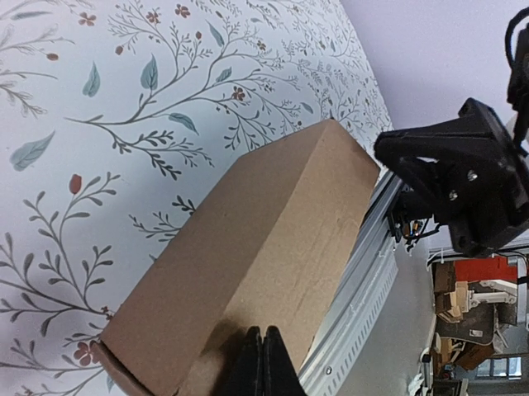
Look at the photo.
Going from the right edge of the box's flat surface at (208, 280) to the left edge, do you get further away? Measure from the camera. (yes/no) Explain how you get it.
Normal (right, down, forward): x=-0.55, y=-0.72, z=-0.41
Result: yes
